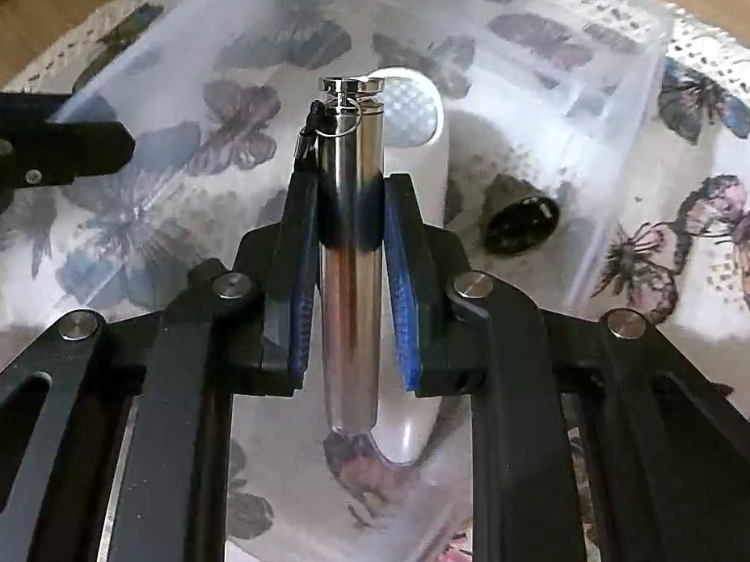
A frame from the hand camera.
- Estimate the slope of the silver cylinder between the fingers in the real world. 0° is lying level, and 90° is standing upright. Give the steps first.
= Ends: lower (x=352, y=434); upper (x=348, y=78)
Axis, upper to lower (right, down, forward): (0.01, 0.93, 0.36)
Up: (0.06, -0.26, -0.96)
Result: 37 deg
